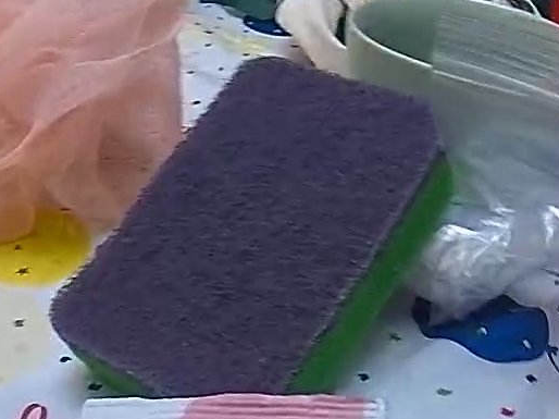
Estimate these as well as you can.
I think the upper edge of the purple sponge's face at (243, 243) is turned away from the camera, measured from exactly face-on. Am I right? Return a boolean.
True
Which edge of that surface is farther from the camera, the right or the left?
Left
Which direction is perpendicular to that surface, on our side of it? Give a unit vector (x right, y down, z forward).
x=-0.18, y=-0.58, z=-0.79
